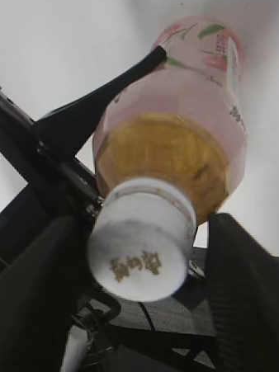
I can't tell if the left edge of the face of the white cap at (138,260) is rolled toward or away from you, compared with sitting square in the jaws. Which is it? Away from me
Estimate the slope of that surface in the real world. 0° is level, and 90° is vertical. 24°
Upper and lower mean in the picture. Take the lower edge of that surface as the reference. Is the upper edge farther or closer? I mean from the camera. Closer
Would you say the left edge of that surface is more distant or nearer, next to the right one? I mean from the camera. More distant
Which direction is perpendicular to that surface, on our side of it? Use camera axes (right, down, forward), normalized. [-0.19, 0.37, -0.91]
